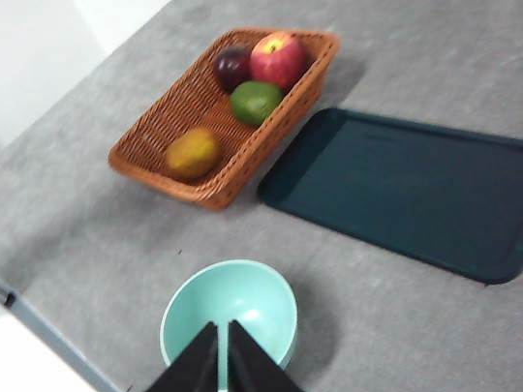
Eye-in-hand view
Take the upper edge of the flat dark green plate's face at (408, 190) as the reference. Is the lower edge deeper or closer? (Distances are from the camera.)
Closer
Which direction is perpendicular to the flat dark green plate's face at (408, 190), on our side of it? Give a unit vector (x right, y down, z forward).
x=-0.27, y=-0.65, z=-0.71
